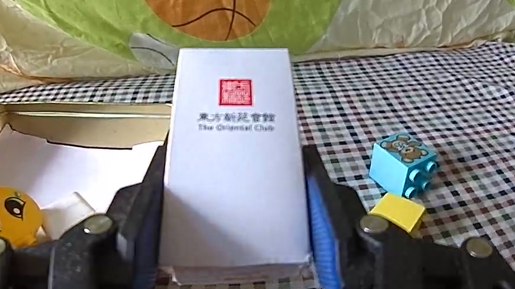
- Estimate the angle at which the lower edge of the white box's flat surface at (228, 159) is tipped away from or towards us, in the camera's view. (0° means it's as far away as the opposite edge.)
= towards us by 24°
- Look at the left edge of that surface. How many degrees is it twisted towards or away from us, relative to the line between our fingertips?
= towards us by 1°
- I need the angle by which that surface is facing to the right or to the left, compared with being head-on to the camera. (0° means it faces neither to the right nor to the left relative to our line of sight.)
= to the right by 1°
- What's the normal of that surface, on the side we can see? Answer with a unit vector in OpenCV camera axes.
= [0.08, -0.44, -0.89]
